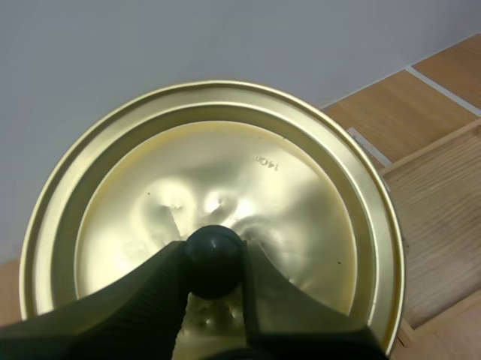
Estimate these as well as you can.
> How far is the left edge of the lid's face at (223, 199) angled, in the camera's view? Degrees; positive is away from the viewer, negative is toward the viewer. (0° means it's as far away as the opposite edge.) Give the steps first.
Normal (right, down, forward): x=-0.03, y=-0.14, z=-0.99
Result: 5
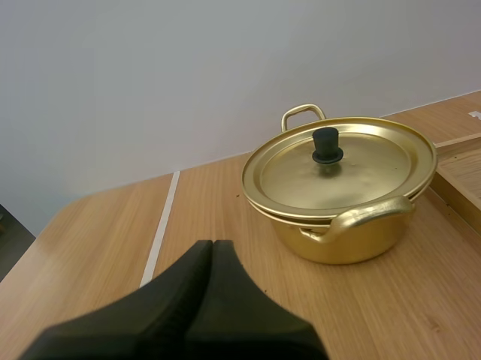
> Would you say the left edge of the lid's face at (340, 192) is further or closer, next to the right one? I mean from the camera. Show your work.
Normal (right, down, forward): x=-0.29, y=-0.83, z=-0.48
Result: further
